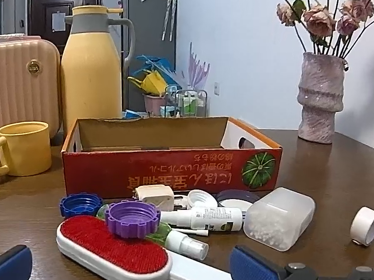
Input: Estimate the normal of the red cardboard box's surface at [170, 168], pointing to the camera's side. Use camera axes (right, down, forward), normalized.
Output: x=0.25, y=0.32, z=-0.91
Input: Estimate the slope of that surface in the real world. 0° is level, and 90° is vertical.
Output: 87 deg
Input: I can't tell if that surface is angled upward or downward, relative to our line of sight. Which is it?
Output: downward
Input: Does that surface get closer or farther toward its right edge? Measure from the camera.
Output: farther
